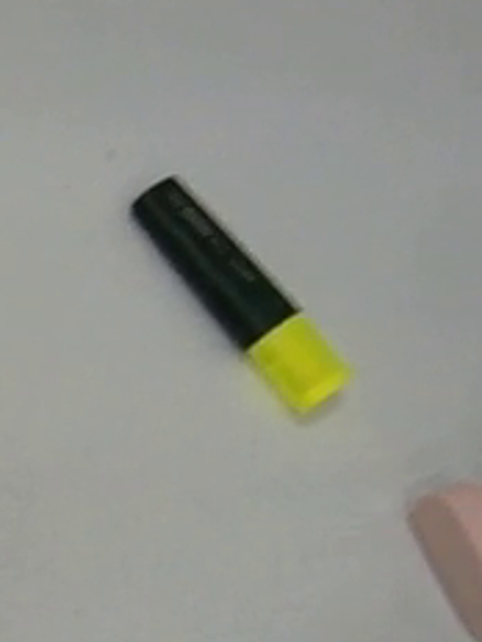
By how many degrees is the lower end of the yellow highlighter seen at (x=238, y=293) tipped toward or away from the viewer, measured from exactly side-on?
toward by 6°
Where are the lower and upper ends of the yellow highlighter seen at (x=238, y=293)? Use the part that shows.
(x=329, y=399) and (x=147, y=189)
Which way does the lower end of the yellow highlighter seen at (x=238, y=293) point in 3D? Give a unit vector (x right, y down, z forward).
(0.64, 0.76, -0.08)
